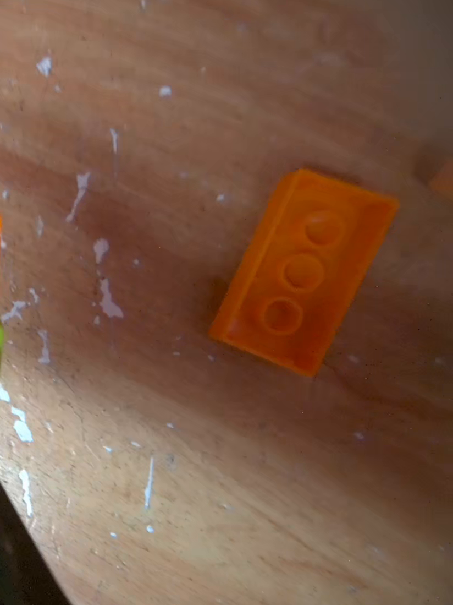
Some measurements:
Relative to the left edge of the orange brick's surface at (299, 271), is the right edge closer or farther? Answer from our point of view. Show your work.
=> Normal (right, down, forward): [0.49, 0.07, -0.87]
Result: farther
